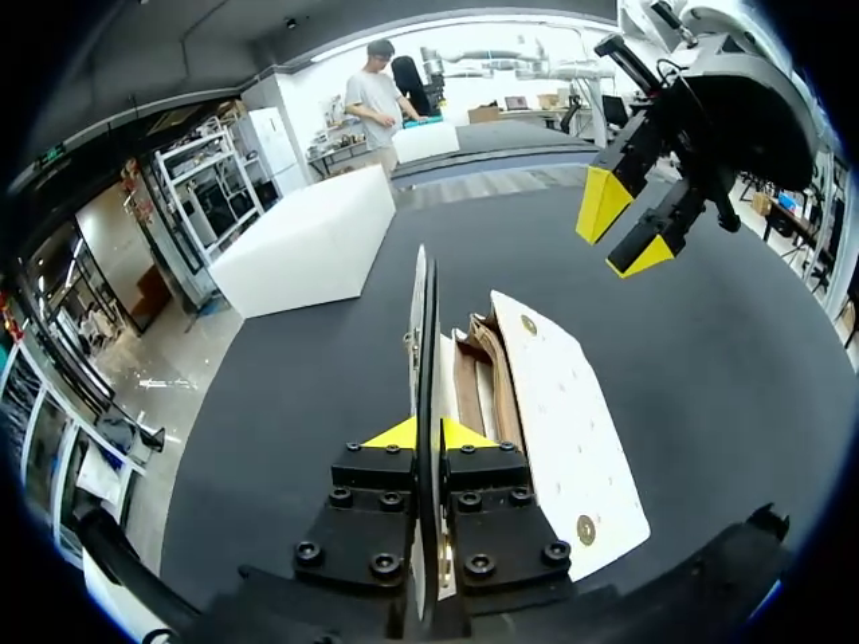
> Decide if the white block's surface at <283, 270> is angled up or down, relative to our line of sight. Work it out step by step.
Normal (right, down, forward): [-0.06, 0.66, -0.75]
Result: Down.
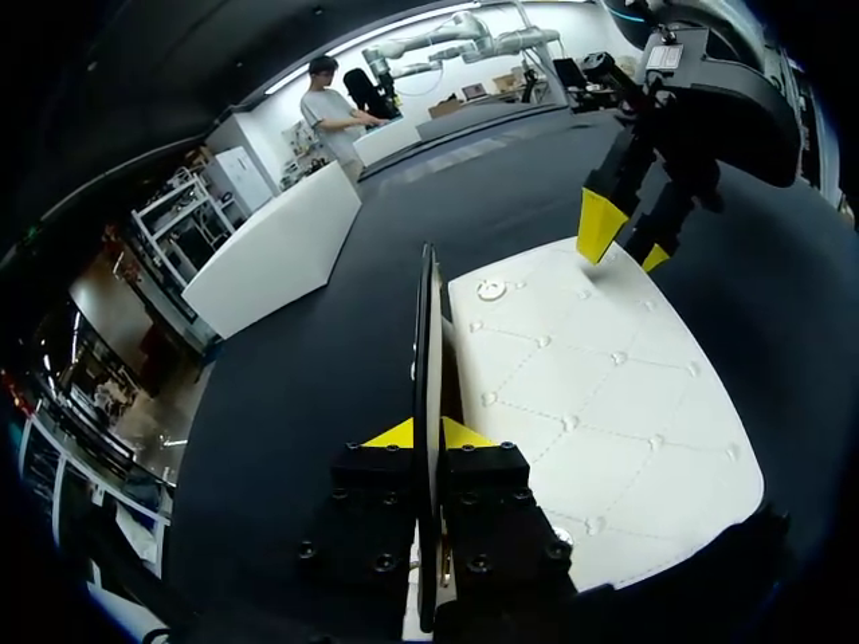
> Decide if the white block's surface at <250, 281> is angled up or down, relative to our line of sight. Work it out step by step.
Normal (right, down, forward): [0.06, 0.65, -0.76]
Result: Down.
